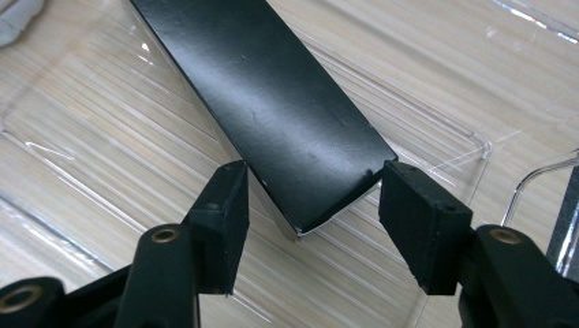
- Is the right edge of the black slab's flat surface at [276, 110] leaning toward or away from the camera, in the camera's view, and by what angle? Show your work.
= Normal (right, down, forward): (0.06, -0.26, -0.96)
Result: Away by 1°
